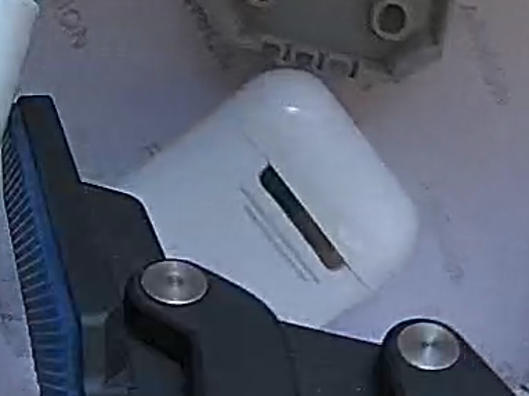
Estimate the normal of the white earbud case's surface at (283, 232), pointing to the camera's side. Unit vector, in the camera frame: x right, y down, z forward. x=0.02, y=0.29, z=-0.96
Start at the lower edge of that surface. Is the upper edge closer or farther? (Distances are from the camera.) Closer.
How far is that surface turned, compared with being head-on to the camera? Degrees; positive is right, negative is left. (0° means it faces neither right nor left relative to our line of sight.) 2
